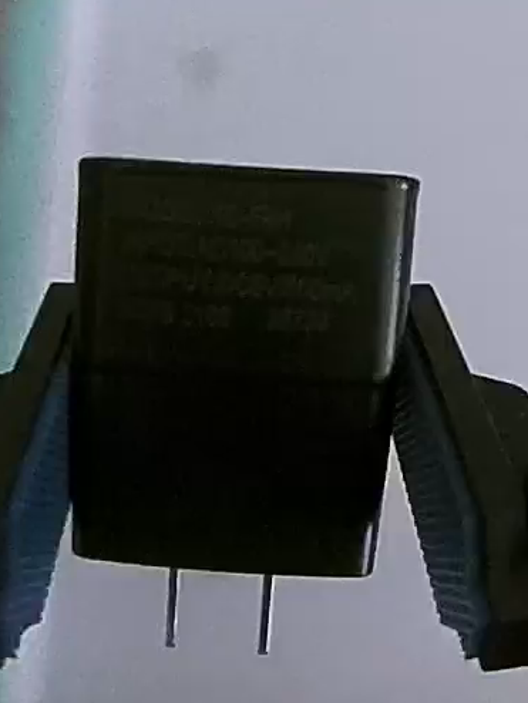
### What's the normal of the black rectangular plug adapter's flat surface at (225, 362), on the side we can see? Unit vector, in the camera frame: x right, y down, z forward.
x=-0.03, y=0.16, z=-0.99

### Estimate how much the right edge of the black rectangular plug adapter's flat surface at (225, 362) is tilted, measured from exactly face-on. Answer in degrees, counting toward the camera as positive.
4

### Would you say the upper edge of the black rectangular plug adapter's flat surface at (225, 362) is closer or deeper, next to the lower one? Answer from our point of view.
closer

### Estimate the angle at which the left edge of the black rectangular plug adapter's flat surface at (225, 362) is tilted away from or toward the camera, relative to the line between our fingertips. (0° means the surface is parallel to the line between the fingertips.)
4° away

